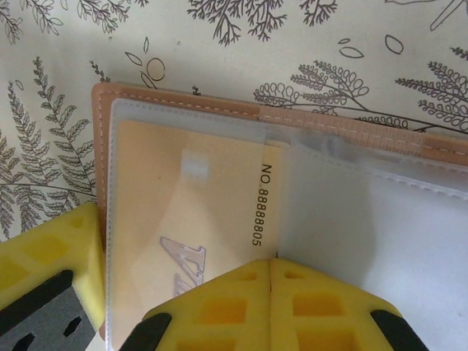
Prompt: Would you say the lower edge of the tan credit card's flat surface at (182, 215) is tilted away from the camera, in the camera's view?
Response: yes

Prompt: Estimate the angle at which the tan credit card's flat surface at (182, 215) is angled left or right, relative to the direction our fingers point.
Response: left by 17 degrees

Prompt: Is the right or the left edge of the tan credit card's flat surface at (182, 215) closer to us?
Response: right

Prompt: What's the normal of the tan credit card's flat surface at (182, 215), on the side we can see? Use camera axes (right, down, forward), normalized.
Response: x=-0.37, y=0.24, z=-0.90

